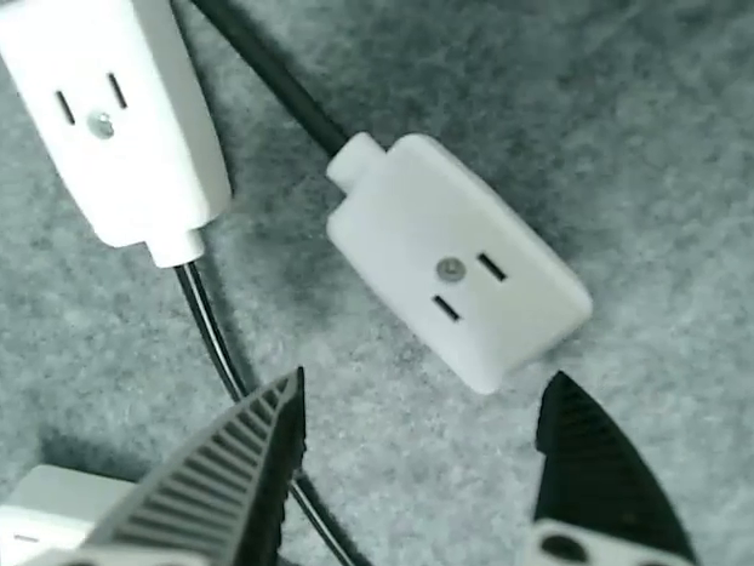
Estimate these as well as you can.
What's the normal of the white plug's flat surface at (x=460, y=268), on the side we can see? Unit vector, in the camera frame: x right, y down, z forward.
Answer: (-0.17, 0.27, -0.95)
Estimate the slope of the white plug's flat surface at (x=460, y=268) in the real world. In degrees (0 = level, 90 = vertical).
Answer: 4 deg
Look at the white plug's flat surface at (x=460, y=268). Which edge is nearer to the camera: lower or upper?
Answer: Upper
